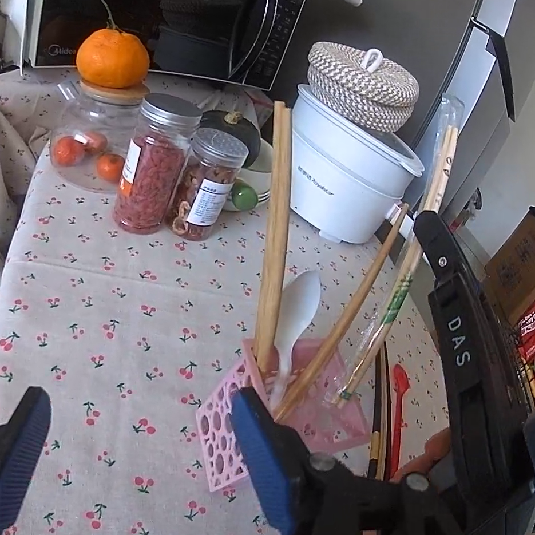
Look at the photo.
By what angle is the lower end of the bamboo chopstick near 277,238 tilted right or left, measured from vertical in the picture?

Left by 5°.

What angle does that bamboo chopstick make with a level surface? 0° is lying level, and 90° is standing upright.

65°.

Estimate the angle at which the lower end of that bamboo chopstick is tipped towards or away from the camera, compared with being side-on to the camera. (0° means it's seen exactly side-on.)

Away by 27°.

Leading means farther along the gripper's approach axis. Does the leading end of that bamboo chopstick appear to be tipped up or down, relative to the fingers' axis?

Down.

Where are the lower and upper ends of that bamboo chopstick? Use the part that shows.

257,375 and 282,101

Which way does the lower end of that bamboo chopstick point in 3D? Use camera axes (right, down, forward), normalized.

(-0.10, 0.88, 0.46)

